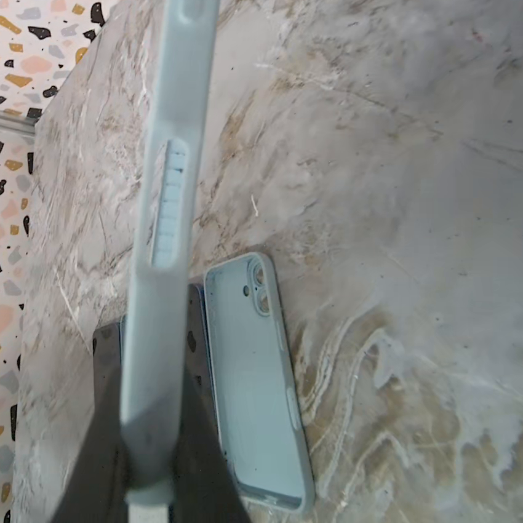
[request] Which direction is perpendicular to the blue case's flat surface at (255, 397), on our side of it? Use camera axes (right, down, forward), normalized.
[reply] x=-0.69, y=-0.04, z=-0.73
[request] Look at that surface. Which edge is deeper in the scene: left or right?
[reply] the left edge
